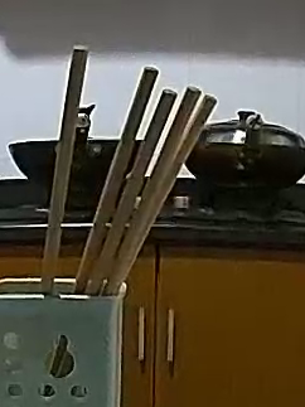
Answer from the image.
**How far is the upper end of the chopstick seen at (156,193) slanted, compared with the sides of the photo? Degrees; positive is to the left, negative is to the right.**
-25

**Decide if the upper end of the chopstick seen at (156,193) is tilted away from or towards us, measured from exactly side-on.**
Towards us.

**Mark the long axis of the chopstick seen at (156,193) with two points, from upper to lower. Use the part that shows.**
(204,92) and (109,296)

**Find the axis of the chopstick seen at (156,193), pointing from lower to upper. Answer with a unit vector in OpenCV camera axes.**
(0.40, -0.89, -0.23)

